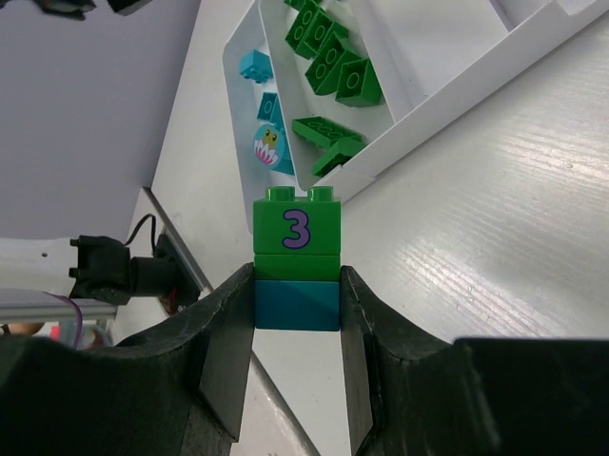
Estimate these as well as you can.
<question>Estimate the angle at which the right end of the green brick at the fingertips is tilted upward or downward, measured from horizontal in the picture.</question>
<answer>2° down.</answer>
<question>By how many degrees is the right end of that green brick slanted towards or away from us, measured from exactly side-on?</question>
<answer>4° towards.</answer>
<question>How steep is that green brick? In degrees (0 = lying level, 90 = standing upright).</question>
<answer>48°.</answer>
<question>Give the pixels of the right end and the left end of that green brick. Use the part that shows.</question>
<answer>(340,269) and (254,266)</answer>
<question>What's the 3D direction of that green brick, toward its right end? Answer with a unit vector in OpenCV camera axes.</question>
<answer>[1.00, 0.03, -0.06]</answer>
